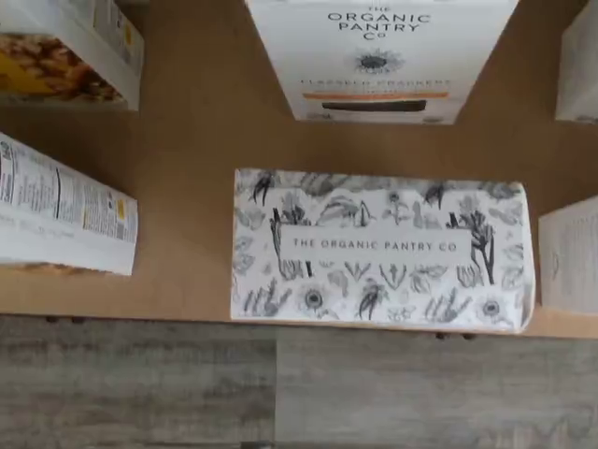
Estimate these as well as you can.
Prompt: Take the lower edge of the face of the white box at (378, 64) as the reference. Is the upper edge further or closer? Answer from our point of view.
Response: closer

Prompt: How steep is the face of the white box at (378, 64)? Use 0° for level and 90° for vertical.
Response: 90°

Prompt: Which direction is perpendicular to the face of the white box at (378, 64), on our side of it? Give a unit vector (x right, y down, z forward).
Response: x=-0.02, y=0.99, z=-0.13

